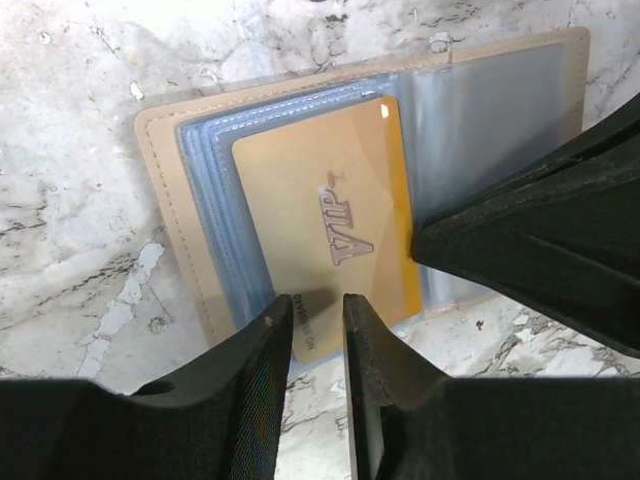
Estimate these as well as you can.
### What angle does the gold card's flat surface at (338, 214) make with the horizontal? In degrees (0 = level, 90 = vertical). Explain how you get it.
Normal (right, down, forward): (0.33, 0.31, -0.89)
Up: (0.32, 0.33, -0.89)
Result: 2 deg

